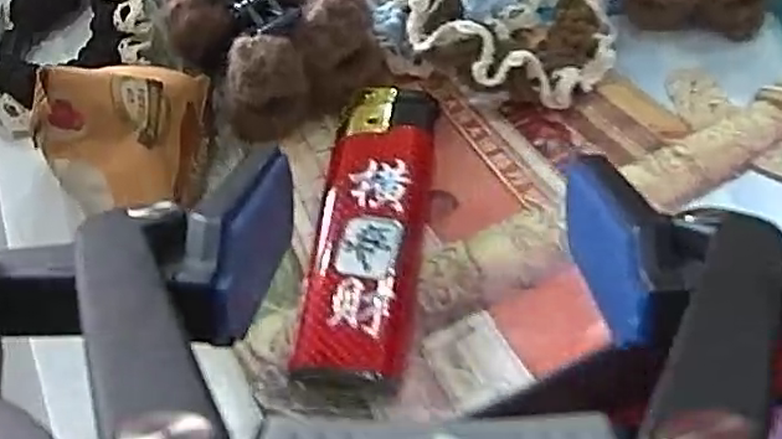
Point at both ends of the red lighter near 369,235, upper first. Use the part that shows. 397,86 and 341,384
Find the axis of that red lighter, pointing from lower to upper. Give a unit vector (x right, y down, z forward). (0.14, -0.82, 0.55)
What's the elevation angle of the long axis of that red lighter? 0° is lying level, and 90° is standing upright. 2 degrees
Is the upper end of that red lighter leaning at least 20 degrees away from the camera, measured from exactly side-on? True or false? True
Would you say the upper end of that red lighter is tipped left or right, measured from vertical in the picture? Right
